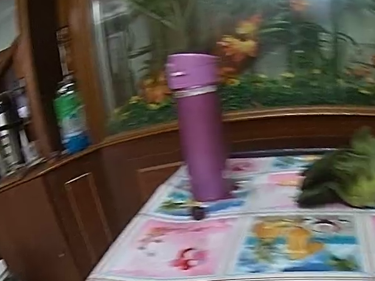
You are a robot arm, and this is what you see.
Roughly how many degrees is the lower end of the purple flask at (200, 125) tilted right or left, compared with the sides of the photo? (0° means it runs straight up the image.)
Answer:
9° right
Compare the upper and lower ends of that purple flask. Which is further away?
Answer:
lower
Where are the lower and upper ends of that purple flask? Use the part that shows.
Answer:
(213, 201) and (189, 50)
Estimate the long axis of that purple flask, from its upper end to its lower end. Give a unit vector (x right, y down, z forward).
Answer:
(0.20, 0.95, 0.22)
